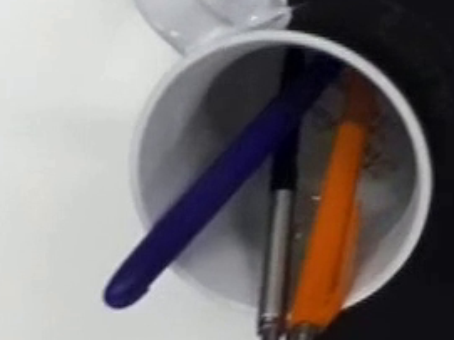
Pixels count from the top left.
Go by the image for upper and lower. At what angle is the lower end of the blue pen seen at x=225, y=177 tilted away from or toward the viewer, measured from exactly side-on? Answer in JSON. {"direction": "toward", "degrees": 30}
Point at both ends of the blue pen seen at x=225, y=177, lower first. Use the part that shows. x=107, y=305 and x=334, y=58
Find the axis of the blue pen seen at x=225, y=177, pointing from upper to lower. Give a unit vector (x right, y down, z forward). [-0.57, 0.66, -0.49]
